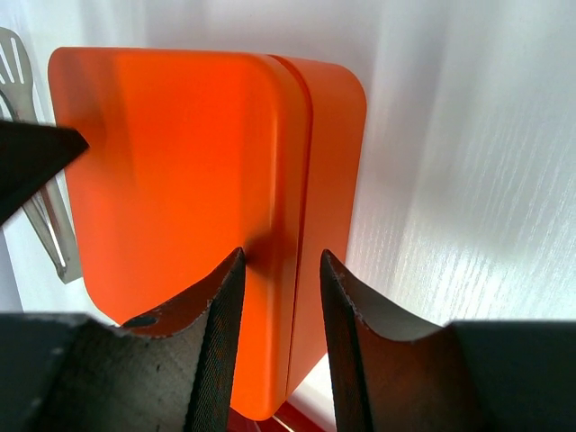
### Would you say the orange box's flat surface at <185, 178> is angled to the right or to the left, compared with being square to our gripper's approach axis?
To the left.

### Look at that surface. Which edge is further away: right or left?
The left edge.

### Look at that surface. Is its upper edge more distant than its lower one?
No.

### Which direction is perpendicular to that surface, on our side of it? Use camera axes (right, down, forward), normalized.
(-0.57, 0.28, -0.77)

